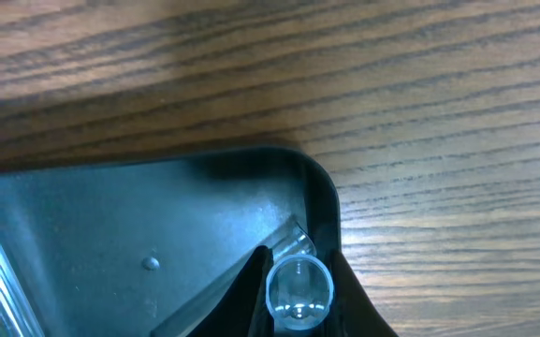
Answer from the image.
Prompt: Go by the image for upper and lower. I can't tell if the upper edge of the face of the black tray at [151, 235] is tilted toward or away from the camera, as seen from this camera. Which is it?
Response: Toward.

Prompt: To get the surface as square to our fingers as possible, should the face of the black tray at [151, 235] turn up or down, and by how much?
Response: Turn it 10° down.

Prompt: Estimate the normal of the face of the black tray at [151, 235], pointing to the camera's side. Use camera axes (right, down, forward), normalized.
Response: (-0.05, 0.30, -0.95)

